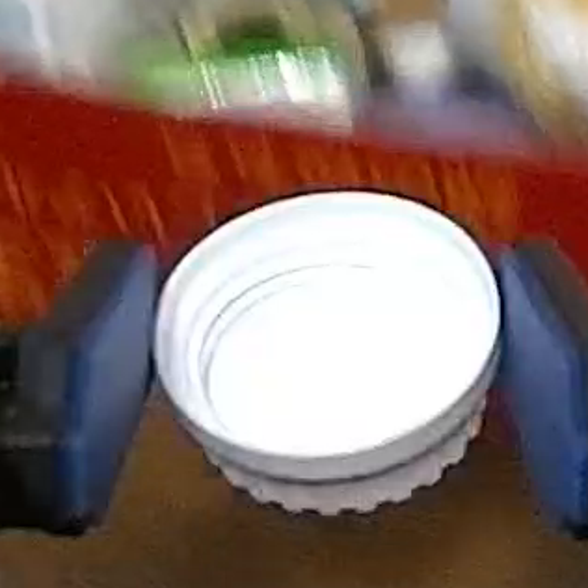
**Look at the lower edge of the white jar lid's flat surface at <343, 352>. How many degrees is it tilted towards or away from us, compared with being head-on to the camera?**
33 degrees towards

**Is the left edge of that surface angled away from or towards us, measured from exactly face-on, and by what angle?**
10 degrees away

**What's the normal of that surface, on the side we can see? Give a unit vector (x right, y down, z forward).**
[-0.17, -0.57, -0.80]

